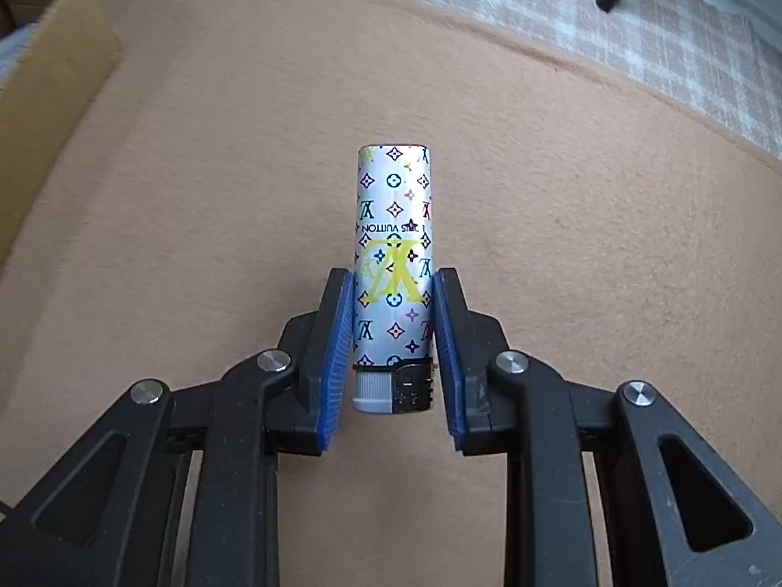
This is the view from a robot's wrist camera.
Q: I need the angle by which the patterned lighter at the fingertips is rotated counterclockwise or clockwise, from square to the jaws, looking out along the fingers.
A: Clockwise by 1°.
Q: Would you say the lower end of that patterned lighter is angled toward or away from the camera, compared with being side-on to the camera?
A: Toward.
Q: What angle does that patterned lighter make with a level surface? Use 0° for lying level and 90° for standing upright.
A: 4°.
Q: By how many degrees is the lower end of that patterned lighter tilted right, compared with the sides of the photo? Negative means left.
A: -1
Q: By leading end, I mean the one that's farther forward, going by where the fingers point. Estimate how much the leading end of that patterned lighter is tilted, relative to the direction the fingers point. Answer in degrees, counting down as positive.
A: -53
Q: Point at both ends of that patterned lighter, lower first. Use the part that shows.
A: (392, 415) and (395, 143)
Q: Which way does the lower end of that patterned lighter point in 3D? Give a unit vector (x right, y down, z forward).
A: (-0.01, 1.00, -0.10)
